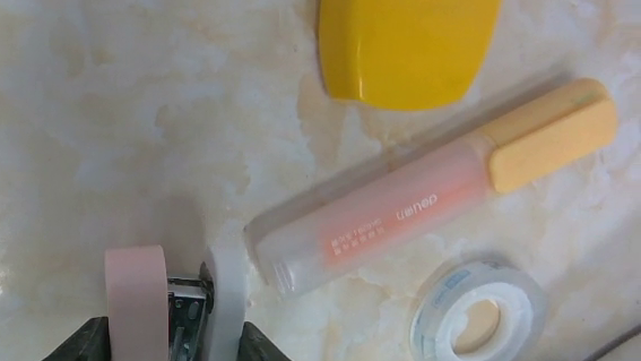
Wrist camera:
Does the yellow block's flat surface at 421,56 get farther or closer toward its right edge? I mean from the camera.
Farther
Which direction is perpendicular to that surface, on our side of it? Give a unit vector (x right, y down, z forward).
(0.43, 0.26, -0.87)
